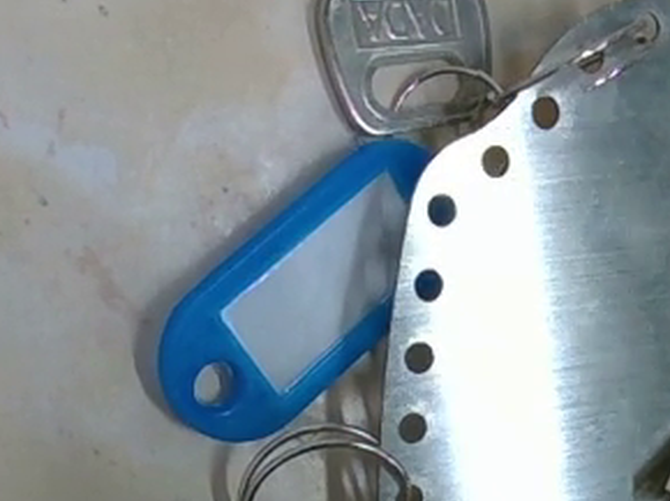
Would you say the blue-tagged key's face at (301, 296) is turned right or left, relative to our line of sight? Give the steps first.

Normal (right, down, forward): [0.34, -0.03, -0.94]
Result: right

